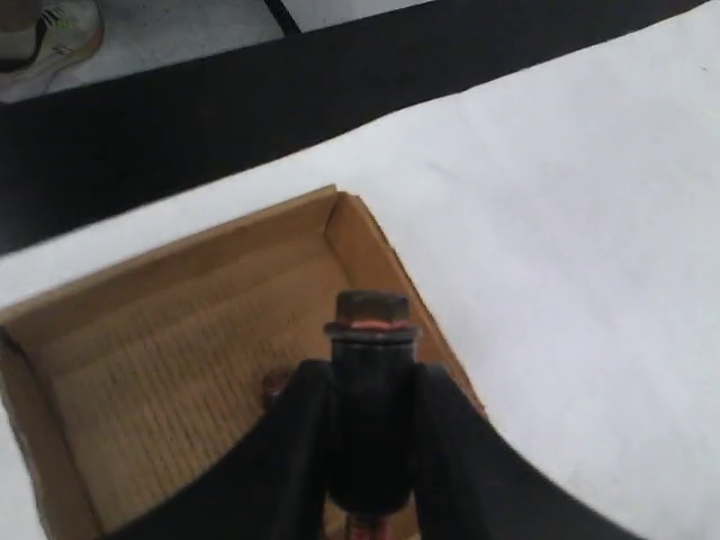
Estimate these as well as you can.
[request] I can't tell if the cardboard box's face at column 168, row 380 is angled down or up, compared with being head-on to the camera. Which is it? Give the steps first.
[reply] Normal (right, down, forward): x=0.33, y=-0.35, z=-0.88
Result: up
